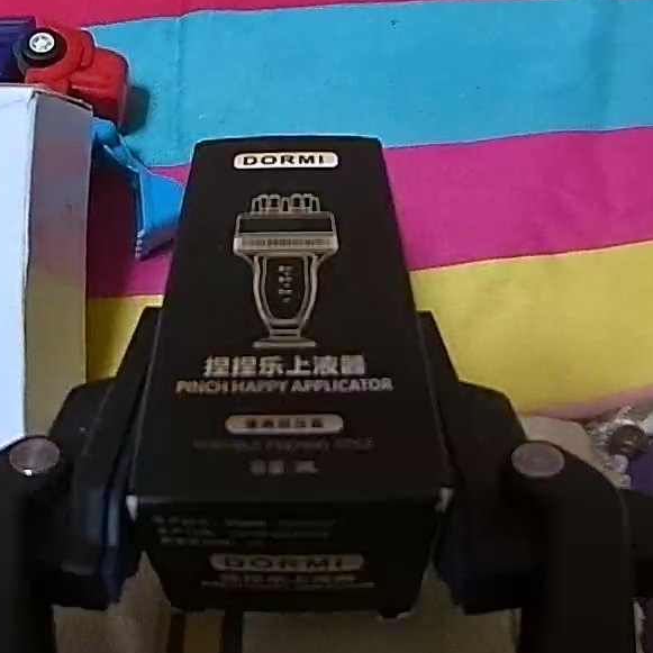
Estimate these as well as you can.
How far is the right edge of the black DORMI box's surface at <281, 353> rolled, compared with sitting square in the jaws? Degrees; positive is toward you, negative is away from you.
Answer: 1
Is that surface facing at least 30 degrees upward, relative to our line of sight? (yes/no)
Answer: Yes
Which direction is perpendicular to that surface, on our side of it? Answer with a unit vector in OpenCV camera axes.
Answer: (0.03, -0.69, -0.73)
